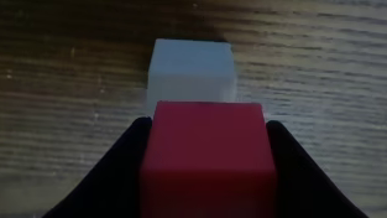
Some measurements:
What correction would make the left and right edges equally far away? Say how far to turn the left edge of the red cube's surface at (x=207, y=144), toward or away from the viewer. turn it 7 degrees away from the viewer
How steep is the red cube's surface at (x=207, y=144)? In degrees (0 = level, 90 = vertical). 84 degrees
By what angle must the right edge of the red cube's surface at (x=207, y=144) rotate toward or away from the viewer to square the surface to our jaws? turn it 5 degrees toward the viewer
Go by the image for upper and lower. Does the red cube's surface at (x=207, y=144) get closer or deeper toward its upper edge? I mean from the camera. deeper
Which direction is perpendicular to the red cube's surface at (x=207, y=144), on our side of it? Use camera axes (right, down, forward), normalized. [0.07, -0.81, -0.58]
